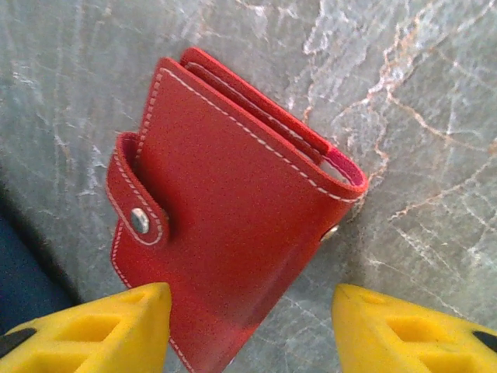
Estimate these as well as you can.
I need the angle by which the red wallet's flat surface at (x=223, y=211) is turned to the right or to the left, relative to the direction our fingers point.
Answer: to the left by 34°
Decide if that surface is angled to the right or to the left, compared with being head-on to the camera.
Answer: to the left
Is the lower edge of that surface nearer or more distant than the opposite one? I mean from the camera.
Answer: more distant
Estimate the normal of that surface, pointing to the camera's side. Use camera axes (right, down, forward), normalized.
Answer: x=-0.56, y=0.24, z=-0.79
